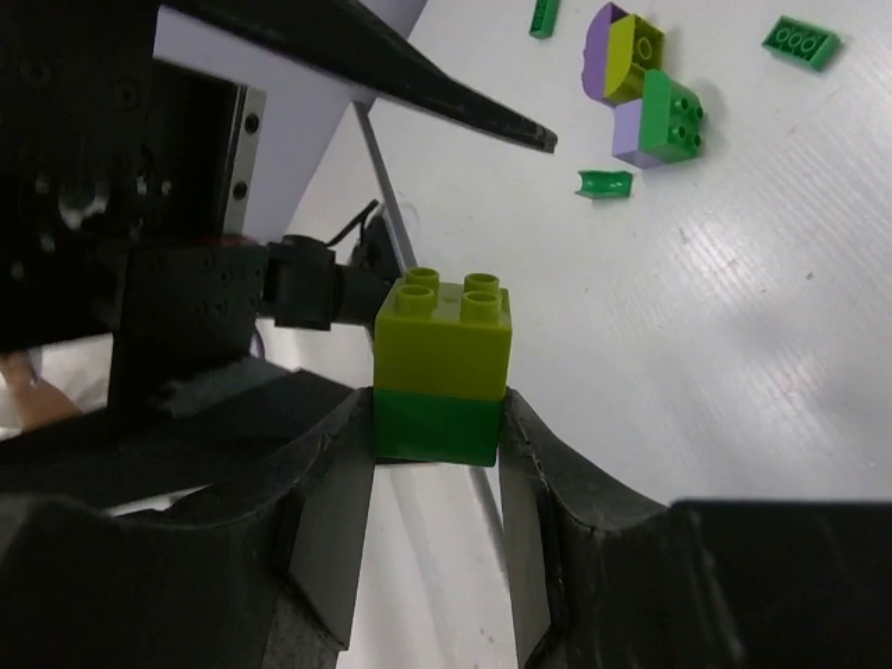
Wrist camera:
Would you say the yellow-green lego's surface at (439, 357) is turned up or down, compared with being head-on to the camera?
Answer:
down
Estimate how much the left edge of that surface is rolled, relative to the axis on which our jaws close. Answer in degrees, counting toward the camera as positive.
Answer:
-2
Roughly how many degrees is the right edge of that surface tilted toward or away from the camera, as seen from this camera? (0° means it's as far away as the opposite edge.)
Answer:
toward the camera by 5°
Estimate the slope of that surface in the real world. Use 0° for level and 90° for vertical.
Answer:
56°
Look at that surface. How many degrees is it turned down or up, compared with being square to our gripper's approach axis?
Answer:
up by 29°
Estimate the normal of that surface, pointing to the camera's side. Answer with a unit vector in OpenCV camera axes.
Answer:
[-0.06, 0.37, -0.93]
